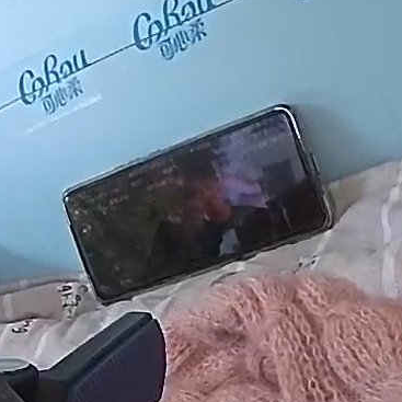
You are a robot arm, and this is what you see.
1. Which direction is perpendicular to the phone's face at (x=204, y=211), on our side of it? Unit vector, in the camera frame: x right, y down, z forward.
[-0.39, 0.10, -0.92]
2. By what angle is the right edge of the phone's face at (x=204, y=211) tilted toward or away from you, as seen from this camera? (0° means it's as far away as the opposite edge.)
23° toward.
